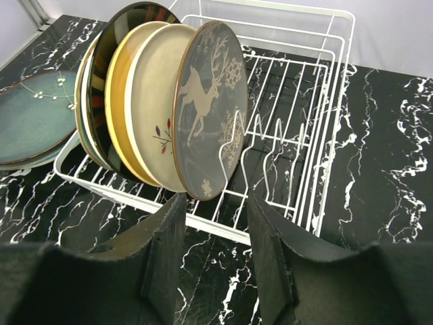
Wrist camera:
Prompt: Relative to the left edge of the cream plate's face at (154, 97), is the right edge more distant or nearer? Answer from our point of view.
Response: more distant

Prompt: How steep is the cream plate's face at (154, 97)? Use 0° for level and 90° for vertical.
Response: 72 degrees

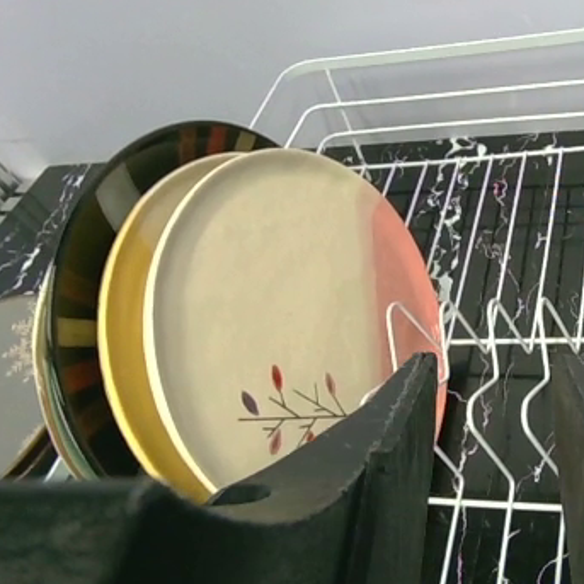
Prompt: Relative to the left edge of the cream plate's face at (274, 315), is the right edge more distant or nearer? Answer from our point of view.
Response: more distant

